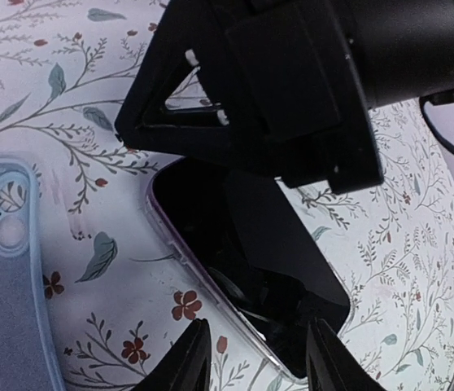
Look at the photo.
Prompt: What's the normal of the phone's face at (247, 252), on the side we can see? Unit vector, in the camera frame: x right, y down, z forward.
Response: x=0.45, y=-0.30, z=-0.84

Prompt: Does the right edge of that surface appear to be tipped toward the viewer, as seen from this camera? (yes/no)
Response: No

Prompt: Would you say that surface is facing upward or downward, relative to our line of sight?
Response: Up

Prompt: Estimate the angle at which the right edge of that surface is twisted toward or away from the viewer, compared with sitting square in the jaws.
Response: Away by 33°

